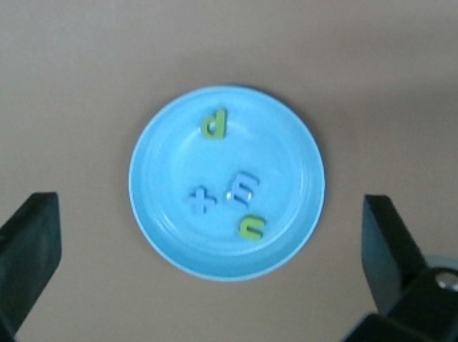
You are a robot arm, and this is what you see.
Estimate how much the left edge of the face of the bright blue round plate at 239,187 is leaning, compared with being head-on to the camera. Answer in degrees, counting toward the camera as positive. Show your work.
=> Normal (right, down, forward): x=-0.06, y=0.27, z=-0.96
Result: -2
